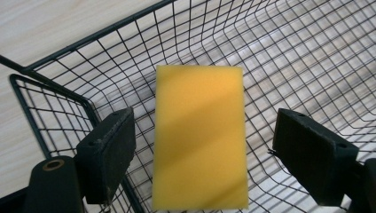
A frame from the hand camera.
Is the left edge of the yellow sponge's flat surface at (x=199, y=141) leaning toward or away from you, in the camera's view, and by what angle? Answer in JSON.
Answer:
{"direction": "toward", "degrees": 5}
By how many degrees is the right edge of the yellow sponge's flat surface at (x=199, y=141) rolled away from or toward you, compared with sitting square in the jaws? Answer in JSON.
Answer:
{"direction": "away", "degrees": 2}
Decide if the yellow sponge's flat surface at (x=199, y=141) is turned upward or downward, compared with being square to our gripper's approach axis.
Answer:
up
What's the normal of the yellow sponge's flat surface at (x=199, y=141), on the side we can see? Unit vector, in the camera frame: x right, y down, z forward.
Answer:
[0.03, -0.18, -0.98]
